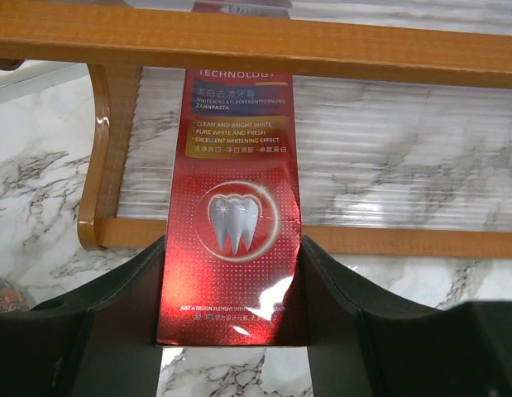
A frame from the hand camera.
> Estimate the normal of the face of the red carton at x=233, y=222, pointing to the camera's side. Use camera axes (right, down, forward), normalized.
x=0.09, y=-0.40, z=-0.91
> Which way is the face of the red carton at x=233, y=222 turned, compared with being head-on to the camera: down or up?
Up.
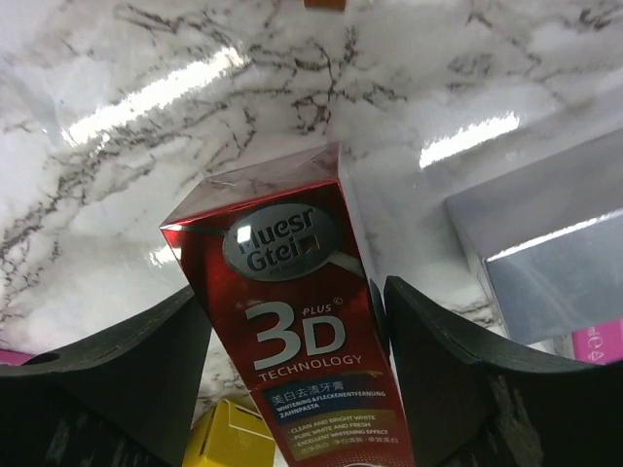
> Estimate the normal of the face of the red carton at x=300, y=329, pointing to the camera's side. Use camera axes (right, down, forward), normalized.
x=-0.05, y=0.45, z=-0.89
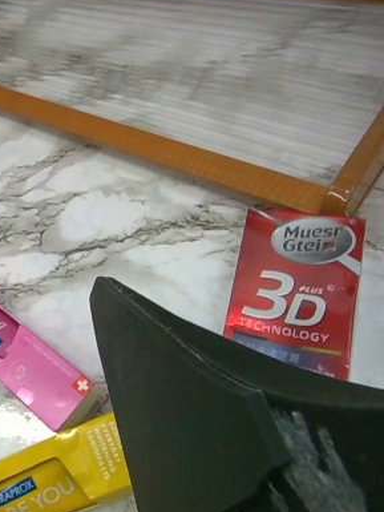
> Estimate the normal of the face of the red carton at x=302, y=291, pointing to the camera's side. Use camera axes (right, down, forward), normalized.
x=-0.10, y=-0.40, z=-0.91
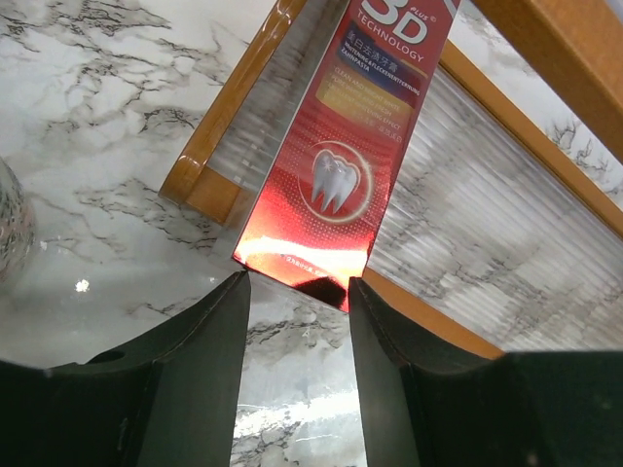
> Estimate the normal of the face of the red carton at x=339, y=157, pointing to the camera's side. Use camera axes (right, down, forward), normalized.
x=0.41, y=-0.09, z=-0.91
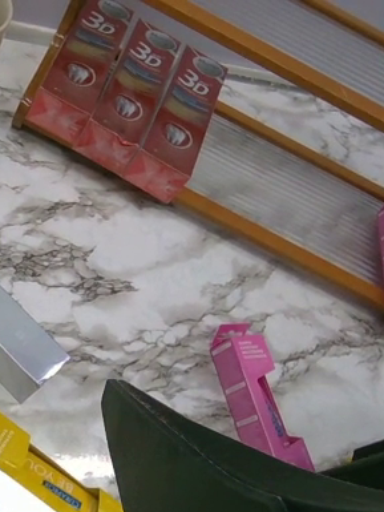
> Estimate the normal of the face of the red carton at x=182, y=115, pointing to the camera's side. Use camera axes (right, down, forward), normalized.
x=0.55, y=-0.49, z=-0.67
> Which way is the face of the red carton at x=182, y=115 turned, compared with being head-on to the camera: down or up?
Up.
